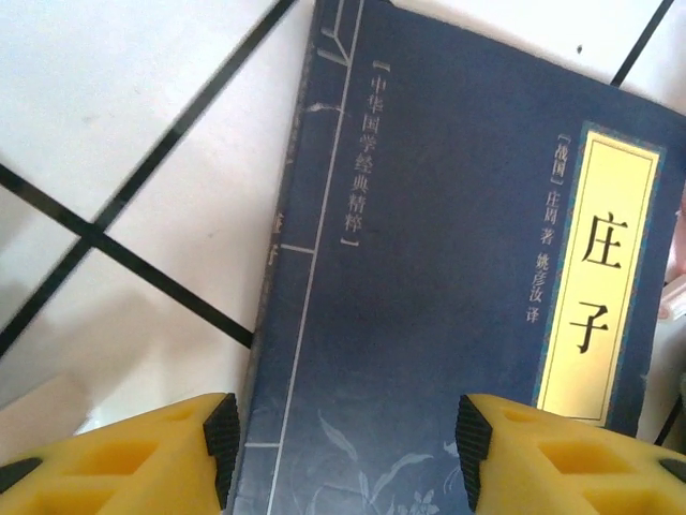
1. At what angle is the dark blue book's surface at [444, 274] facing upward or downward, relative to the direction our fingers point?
25° upward
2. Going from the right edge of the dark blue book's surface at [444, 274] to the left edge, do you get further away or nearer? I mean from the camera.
nearer
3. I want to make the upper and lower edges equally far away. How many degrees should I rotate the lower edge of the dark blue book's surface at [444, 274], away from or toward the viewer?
turn it 4° toward the viewer
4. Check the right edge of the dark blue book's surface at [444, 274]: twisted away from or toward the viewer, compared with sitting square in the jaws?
away from the viewer
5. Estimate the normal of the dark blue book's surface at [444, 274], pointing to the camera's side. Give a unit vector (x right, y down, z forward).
x=0.28, y=0.02, z=-0.96
